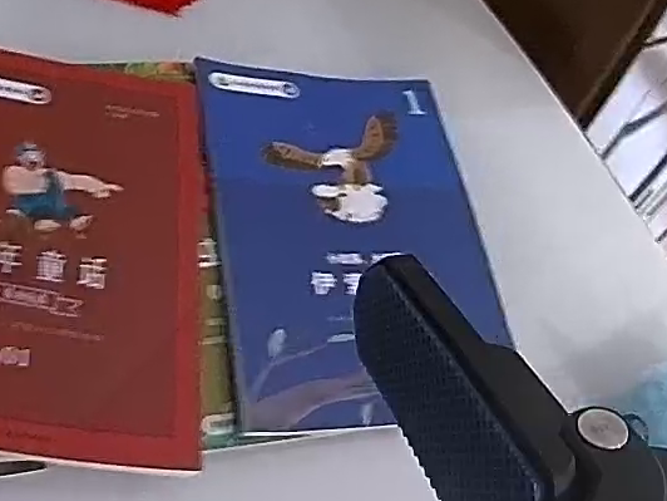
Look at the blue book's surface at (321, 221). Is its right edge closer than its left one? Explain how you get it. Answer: Normal (right, down, forward): x=0.41, y=-0.51, z=-0.76
Result: no
